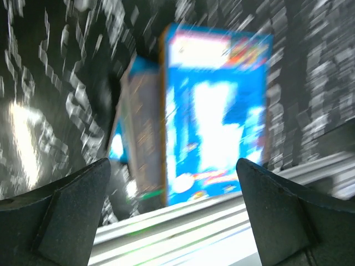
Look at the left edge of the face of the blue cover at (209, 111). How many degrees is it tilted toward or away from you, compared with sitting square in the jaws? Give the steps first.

Normal (right, down, forward): [0.37, 0.17, -0.91]
Line between the fingertips: [1.00, 0.01, 0.00]
Result: Toward me by 22 degrees

